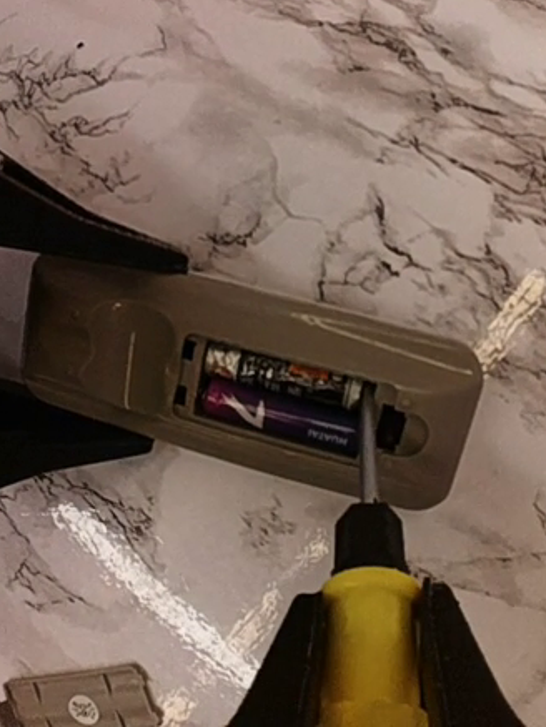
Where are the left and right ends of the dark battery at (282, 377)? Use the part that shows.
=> (205, 356) and (360, 396)
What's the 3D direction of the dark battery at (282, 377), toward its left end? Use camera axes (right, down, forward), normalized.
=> x=-0.96, y=-0.24, z=0.16
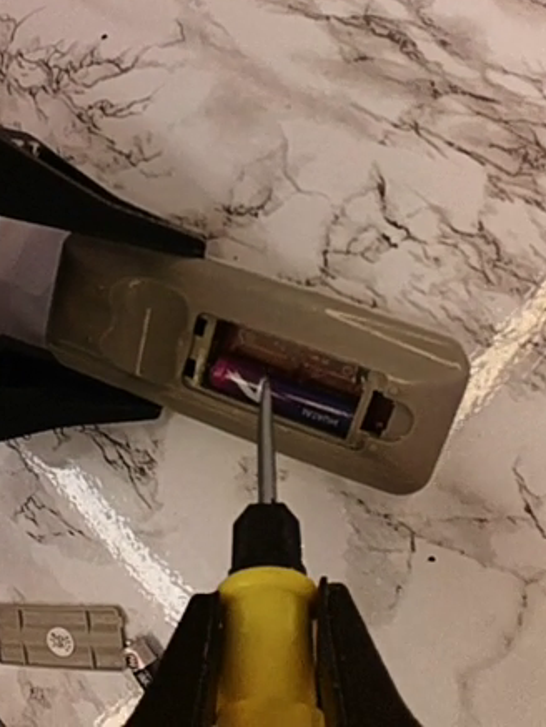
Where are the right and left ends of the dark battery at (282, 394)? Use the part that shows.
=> (353, 421) and (211, 366)
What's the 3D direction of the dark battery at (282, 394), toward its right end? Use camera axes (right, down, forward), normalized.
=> x=0.92, y=0.35, z=-0.20
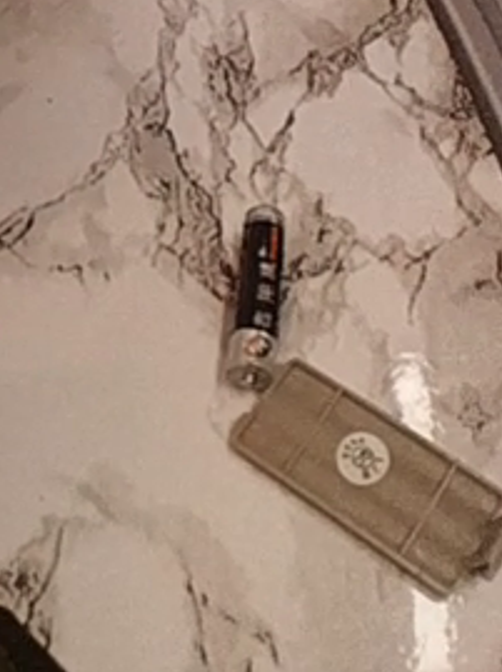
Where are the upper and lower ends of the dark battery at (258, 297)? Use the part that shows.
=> (266, 205) and (246, 389)
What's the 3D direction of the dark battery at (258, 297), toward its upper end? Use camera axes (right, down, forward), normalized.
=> x=0.11, y=-0.86, z=0.50
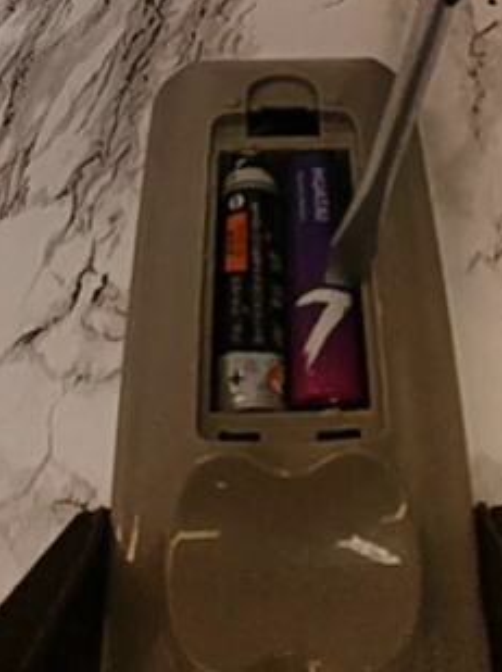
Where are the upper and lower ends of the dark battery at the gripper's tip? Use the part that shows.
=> (250, 160) and (250, 410)
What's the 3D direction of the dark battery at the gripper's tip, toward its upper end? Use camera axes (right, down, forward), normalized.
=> x=0.00, y=-0.90, z=0.44
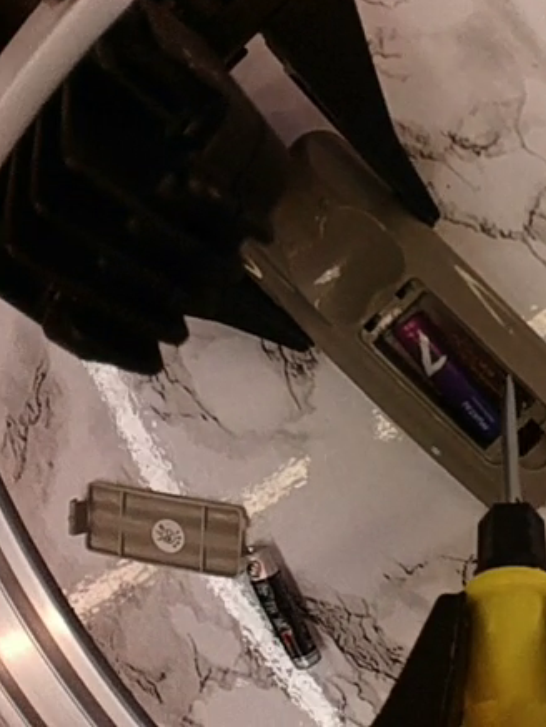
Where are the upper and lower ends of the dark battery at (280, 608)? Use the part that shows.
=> (254, 549) and (309, 667)
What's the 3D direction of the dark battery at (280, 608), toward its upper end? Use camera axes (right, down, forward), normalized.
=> x=-0.31, y=-0.94, z=0.15
